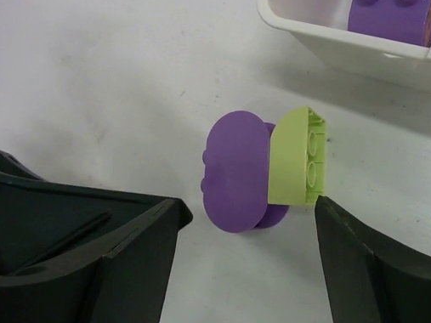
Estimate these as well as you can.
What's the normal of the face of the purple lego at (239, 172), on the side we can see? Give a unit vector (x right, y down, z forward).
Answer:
(-0.56, -0.09, -0.82)
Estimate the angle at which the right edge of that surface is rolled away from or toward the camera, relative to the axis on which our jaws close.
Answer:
Toward by 26°.
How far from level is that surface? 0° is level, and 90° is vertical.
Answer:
1°.
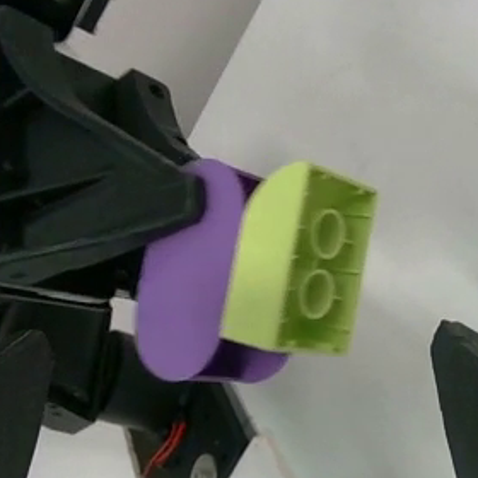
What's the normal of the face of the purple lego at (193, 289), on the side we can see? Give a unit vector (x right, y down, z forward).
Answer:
(-0.71, -0.16, -0.68)
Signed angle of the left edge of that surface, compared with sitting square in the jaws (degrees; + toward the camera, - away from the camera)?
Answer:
-43
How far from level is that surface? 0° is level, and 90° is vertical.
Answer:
18°.
